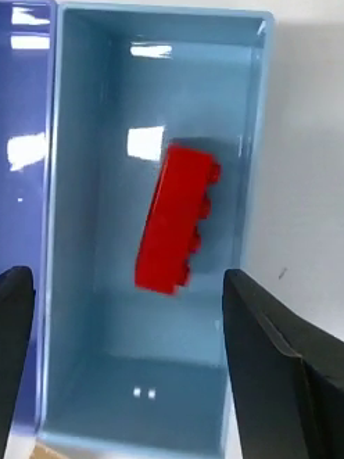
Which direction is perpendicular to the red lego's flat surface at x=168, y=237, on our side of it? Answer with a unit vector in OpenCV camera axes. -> x=-0.01, y=0.22, z=-0.98
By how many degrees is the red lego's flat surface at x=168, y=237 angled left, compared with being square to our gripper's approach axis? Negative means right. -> 3
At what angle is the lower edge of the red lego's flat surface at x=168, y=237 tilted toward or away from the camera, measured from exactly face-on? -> 14 degrees away.
